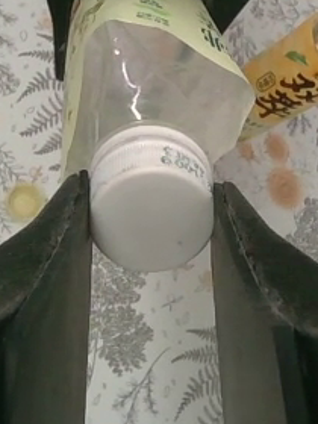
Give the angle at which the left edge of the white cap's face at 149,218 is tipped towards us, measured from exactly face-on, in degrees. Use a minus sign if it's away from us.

6

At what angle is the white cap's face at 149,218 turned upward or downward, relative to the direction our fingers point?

25 deg upward

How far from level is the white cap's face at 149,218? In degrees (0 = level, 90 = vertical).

48 deg

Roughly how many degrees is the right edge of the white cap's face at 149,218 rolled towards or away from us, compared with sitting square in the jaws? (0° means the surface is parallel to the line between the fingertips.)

6 deg away from us

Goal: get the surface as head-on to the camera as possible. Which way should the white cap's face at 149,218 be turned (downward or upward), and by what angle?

Turn it 34 deg upward

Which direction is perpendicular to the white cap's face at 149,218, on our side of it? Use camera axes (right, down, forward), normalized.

x=0.10, y=0.55, z=-0.83

